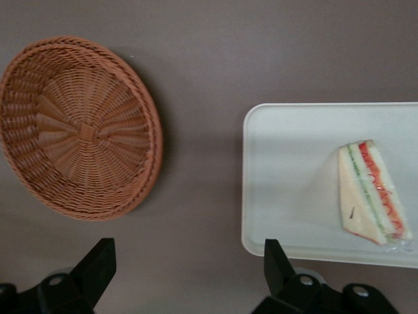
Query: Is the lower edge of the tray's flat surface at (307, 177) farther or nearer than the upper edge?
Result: farther
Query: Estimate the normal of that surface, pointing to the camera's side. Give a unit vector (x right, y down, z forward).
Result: x=-0.17, y=0.25, z=-0.95
